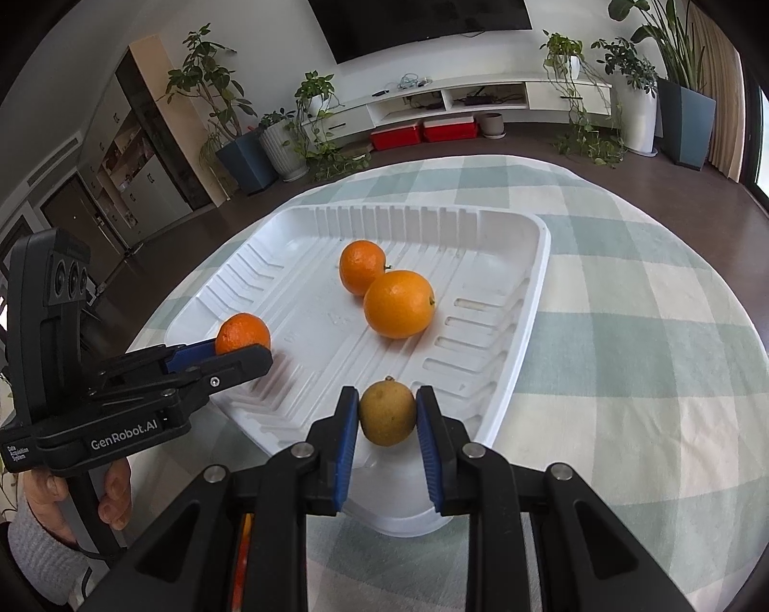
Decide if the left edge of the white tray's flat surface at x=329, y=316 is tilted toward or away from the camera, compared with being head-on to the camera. Away.
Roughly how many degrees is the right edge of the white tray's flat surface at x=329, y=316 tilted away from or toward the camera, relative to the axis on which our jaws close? Toward by 18 deg.
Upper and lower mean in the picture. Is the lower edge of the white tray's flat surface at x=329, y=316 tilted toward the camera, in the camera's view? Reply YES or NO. YES
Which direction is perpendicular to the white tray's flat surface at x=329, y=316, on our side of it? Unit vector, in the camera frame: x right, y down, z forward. (-0.30, -0.65, -0.69)
